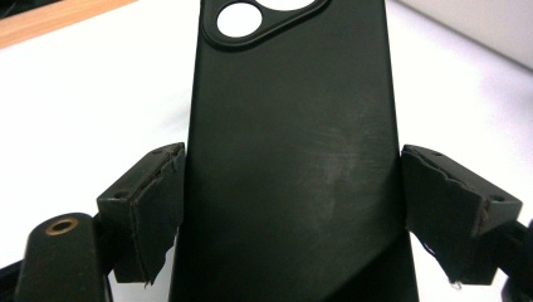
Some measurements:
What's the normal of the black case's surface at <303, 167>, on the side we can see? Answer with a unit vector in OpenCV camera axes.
[0.02, -0.22, -0.97]

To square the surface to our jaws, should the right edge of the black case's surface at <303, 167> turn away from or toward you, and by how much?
turn it 1 degree toward me

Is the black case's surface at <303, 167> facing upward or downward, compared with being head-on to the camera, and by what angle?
9 degrees upward

